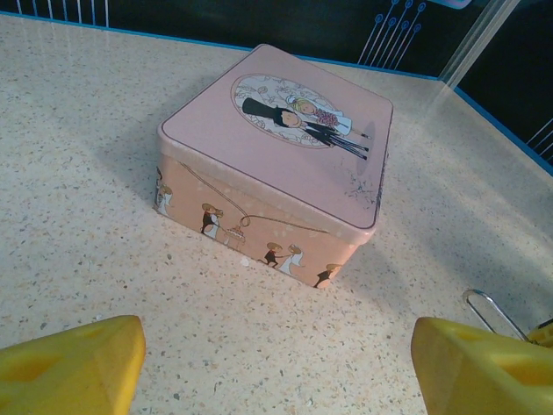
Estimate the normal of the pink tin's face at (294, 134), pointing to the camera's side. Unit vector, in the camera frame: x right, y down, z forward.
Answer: x=0.31, y=-0.66, z=-0.69
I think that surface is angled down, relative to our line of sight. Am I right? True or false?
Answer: False.
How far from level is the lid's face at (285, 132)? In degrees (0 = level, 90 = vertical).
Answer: 0°.
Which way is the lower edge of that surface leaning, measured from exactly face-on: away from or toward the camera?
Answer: Toward the camera.
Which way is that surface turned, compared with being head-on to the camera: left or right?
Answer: Right.
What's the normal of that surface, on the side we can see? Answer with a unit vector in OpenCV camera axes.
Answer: x=0.31, y=-0.66, z=-0.69
